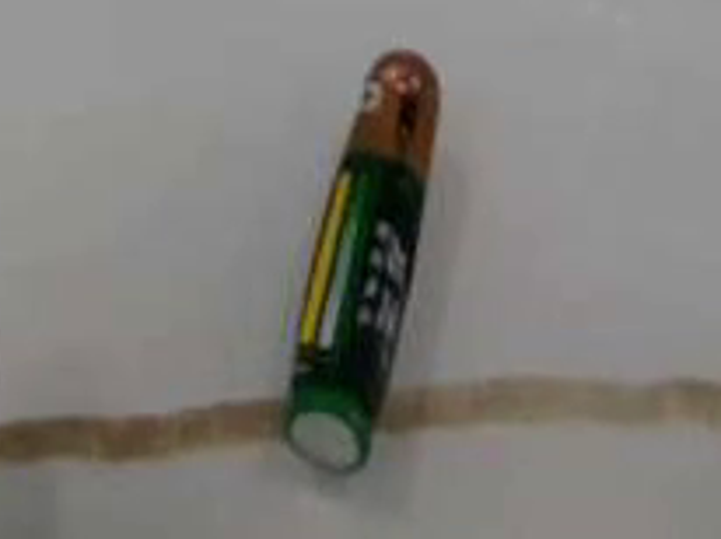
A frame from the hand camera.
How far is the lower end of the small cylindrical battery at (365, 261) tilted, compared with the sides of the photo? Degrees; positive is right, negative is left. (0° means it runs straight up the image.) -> -11
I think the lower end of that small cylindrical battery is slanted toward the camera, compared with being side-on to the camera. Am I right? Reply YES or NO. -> YES
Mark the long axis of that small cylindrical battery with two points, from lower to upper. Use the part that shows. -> (324, 469) and (408, 49)
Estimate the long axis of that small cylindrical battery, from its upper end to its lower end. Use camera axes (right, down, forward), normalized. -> x=-0.21, y=0.78, z=-0.58
